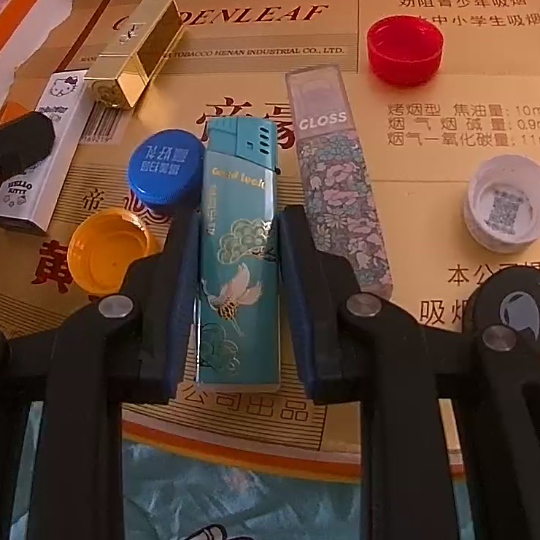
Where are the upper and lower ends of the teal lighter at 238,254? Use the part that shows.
235,116 and 241,391

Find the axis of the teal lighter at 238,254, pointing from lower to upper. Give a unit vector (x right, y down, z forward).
(-0.05, -0.98, 0.18)

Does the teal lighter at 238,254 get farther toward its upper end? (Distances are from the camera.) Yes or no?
Yes

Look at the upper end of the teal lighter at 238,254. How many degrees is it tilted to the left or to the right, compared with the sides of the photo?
1 degree left

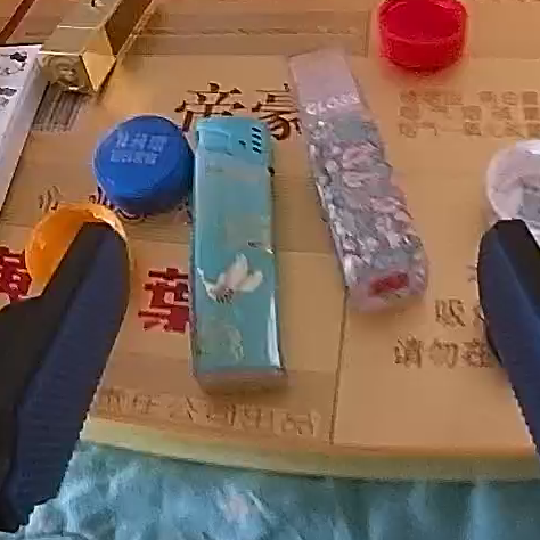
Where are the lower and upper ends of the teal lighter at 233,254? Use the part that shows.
236,390 and 232,116

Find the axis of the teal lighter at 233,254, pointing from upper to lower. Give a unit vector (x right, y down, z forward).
(0.04, 0.88, -0.48)

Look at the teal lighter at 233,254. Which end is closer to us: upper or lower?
Lower

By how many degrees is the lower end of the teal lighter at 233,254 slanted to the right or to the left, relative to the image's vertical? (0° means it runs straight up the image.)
1 degree right

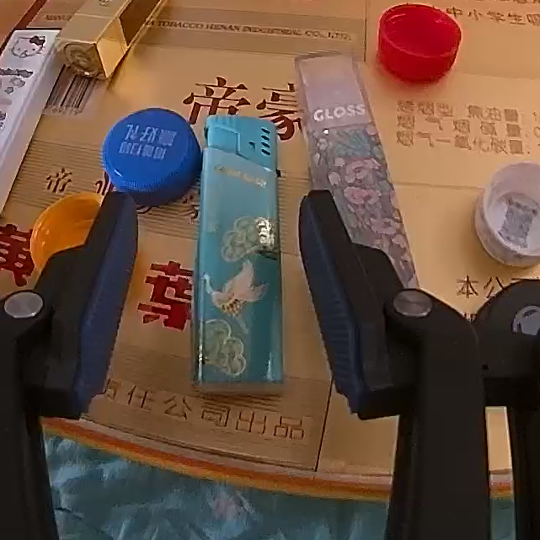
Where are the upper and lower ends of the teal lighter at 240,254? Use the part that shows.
244,116 and 234,391

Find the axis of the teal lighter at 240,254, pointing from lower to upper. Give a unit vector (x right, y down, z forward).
(0.00, -0.94, 0.34)

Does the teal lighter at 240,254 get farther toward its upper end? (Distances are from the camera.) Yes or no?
Yes

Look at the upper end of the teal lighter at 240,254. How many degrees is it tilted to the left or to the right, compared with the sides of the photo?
2 degrees right

